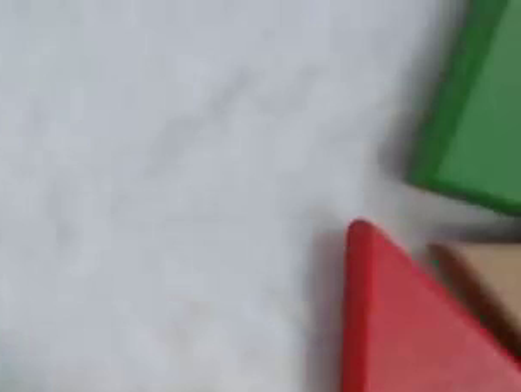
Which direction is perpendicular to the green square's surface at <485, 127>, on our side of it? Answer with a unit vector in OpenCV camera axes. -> [0.31, -0.03, -0.95]
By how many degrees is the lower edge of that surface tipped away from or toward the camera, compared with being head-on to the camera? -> 5 degrees toward.
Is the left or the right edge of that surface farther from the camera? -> Right.
